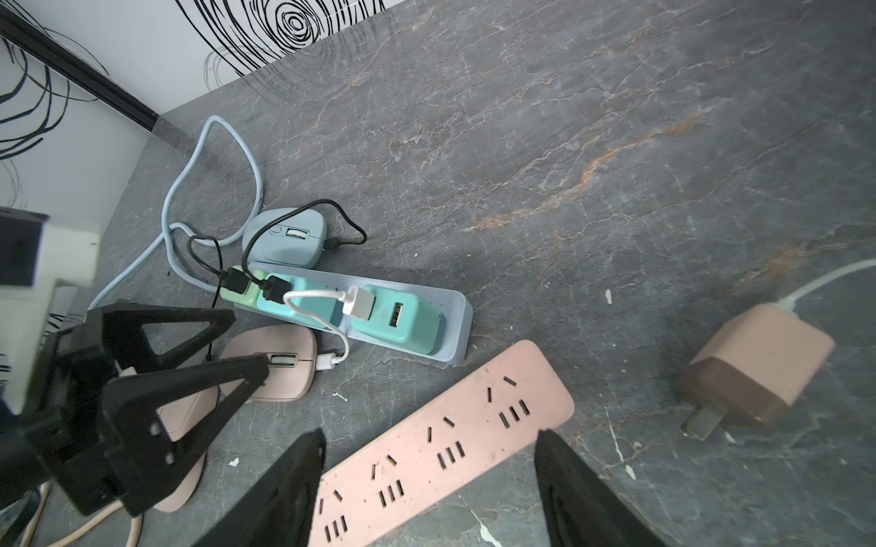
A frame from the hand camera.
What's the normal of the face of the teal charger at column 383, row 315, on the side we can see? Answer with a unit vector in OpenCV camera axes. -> (-0.33, -0.34, -0.88)
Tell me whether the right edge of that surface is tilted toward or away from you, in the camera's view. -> toward me
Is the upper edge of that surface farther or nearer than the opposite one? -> farther
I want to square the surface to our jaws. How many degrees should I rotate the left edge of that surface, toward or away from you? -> turn it 21° toward me
